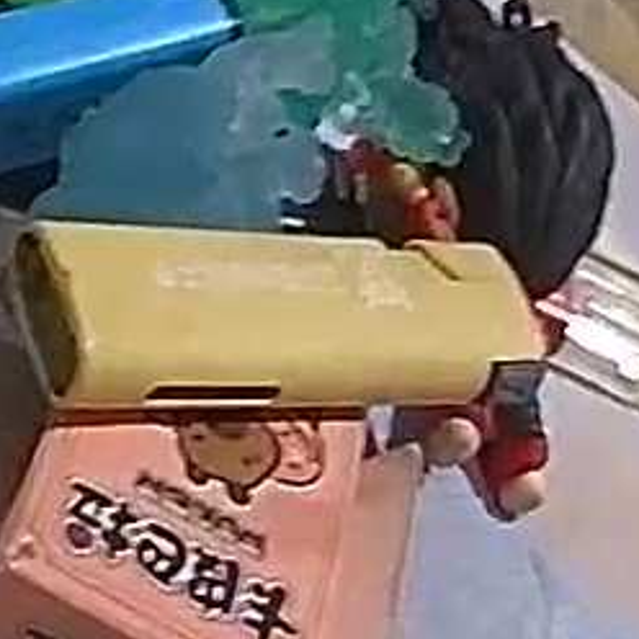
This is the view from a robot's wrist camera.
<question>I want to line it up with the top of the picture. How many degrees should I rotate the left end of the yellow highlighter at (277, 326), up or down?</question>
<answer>turn it 1° down</answer>
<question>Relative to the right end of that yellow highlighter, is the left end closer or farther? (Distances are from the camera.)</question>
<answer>closer</answer>
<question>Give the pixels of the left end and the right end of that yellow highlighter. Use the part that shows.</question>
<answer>(6, 318) and (544, 331)</answer>
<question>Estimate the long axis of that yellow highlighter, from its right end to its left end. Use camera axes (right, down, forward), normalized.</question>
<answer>x=-0.76, y=-0.03, z=-0.65</answer>
